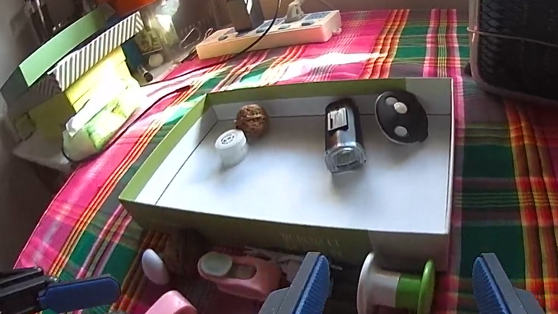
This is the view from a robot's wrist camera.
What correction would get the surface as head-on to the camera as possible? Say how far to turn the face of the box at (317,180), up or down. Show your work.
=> Normal (right, down, forward): [-0.33, -0.74, -0.59]
Result: turn it 46 degrees down
